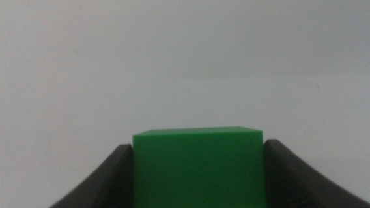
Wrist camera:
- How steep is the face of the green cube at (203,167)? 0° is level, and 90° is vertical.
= 3 deg.
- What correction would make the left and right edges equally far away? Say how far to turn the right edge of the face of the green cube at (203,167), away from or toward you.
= Turn it toward me by 4 deg.
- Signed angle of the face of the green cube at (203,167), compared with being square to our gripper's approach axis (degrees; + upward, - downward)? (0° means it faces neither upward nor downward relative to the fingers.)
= 28
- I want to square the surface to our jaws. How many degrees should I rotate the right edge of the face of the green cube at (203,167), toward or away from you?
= Turn it toward me by 2 deg.
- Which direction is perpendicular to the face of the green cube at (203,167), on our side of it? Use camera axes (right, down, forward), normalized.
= (0.00, -0.08, -1.00)
